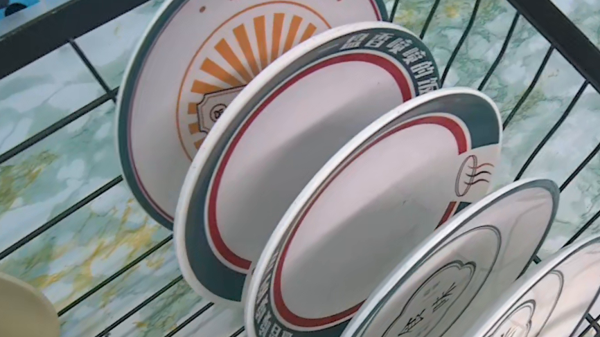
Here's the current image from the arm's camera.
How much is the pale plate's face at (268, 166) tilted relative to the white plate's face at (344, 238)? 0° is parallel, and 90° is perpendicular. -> 3 degrees.
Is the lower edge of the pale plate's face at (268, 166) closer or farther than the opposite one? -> Farther.
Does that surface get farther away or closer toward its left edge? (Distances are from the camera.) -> Closer.
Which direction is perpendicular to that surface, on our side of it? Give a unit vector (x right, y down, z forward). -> x=0.63, y=0.50, z=-0.59
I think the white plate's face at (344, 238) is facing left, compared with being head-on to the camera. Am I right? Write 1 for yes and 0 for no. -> 0
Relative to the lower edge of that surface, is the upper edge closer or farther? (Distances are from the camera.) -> Closer.
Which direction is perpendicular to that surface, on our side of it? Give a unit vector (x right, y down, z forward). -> x=0.63, y=0.46, z=-0.62
